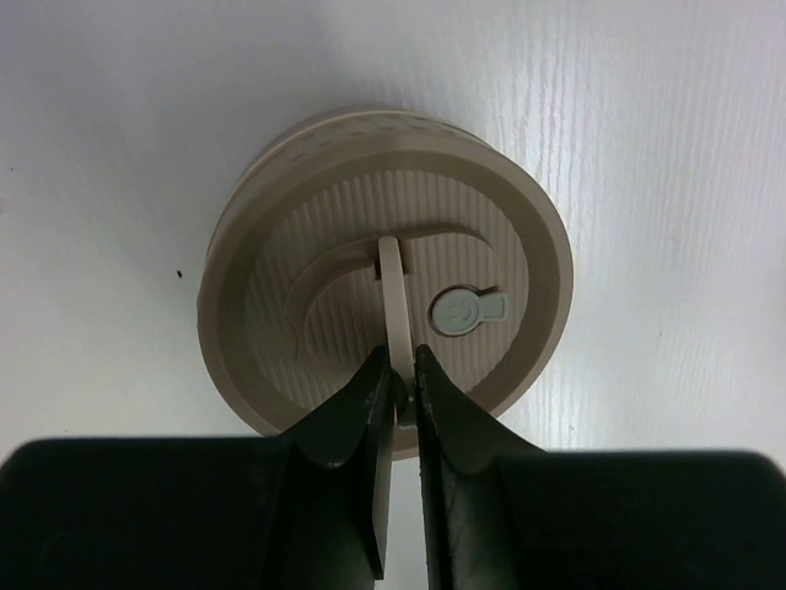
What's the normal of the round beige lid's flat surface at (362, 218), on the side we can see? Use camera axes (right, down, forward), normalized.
(0.16, 0.44, -0.89)
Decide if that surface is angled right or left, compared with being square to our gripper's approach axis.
right
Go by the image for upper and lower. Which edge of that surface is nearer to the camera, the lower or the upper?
upper
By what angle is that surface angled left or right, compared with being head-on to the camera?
right by 6°
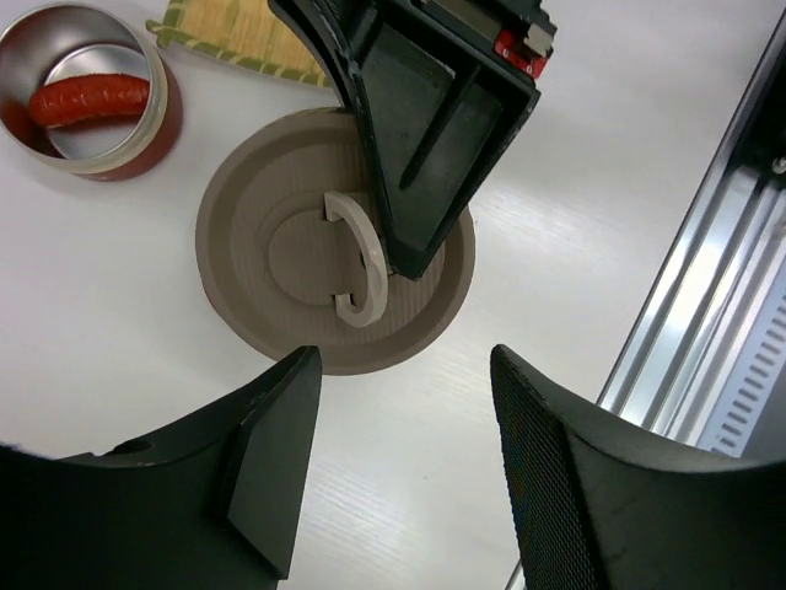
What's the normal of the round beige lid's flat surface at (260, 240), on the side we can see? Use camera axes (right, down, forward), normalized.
(0.10, 0.34, -0.93)
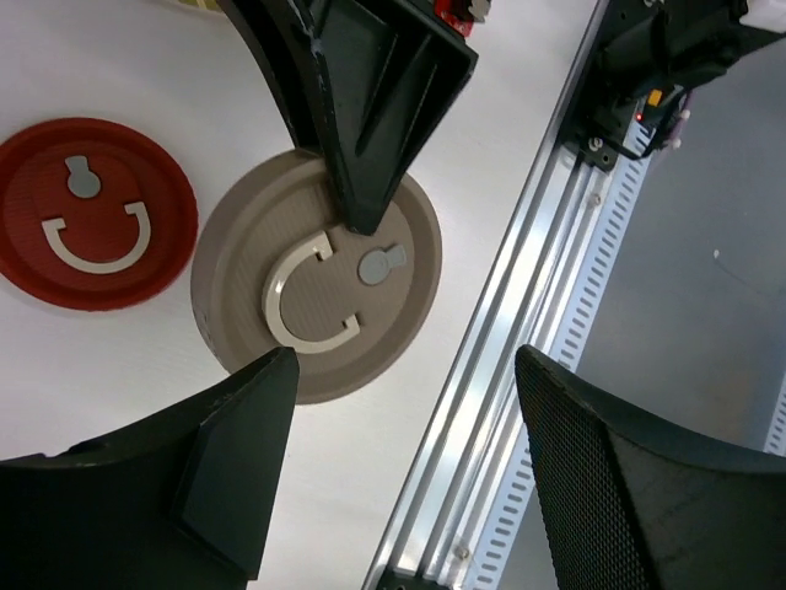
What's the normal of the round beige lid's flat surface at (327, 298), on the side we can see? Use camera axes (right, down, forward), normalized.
(0.55, 0.29, -0.78)
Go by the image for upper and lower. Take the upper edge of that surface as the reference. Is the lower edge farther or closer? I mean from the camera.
farther
